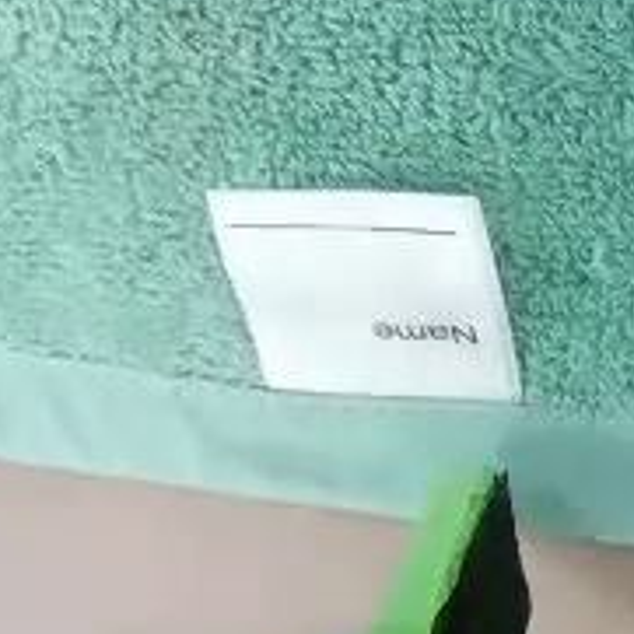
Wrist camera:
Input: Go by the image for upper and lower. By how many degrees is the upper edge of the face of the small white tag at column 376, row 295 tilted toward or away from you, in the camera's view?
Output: Toward me by 23°.
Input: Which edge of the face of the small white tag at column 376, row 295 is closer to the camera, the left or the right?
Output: The right edge.
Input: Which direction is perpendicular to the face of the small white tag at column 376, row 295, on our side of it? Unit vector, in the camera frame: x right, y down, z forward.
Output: (-0.33, 0.38, -0.86)
